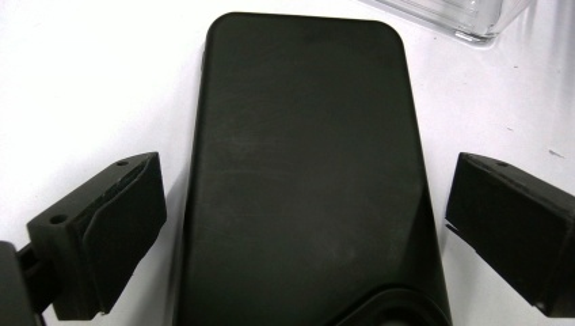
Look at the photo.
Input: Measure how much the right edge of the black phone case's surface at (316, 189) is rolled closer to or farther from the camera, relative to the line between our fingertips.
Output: Farther from the camera by 4°
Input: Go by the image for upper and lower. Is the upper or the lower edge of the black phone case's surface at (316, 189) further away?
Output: The upper edge
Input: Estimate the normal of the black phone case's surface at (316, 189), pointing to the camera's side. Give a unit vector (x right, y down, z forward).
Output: x=0.07, y=-0.34, z=-0.94
